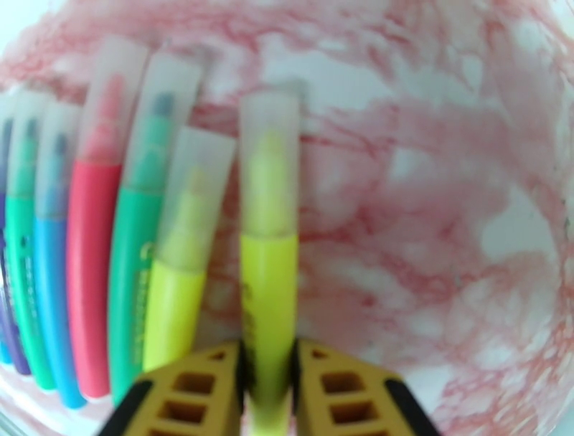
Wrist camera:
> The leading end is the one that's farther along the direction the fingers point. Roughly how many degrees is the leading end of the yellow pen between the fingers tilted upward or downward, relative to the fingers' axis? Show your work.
Ends: upper x=269, y=90; lower x=268, y=435
Axis, lower to upper (right, down, forward): x=0.01, y=-1.00, z=-0.09
Fingers: x=-0.05, y=-0.49, z=0.87
Result: 66° up
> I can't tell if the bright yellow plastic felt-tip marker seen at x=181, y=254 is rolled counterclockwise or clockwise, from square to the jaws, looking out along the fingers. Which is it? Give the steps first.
Ends: upper x=208, y=131; lower x=165, y=374
Axis, lower to upper (right, down, forward): x=0.23, y=-0.97, z=-0.06
Fingers: x=-0.05, y=-0.49, z=0.87
Result: CW
